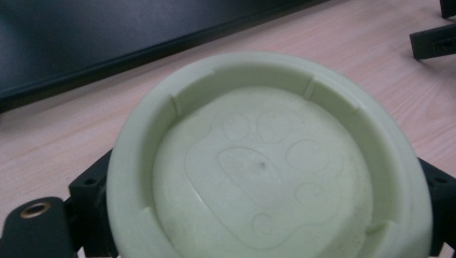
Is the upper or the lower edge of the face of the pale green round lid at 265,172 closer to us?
lower
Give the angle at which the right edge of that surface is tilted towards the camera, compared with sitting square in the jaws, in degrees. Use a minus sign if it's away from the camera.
-1
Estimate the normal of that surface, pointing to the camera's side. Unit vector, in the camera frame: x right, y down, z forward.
[0.03, -0.51, -0.86]
